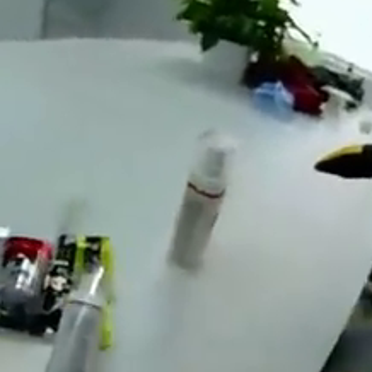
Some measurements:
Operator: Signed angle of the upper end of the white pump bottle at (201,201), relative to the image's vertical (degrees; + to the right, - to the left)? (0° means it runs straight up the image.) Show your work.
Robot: Ends: upper (220,134); lower (182,267)
Result: 16
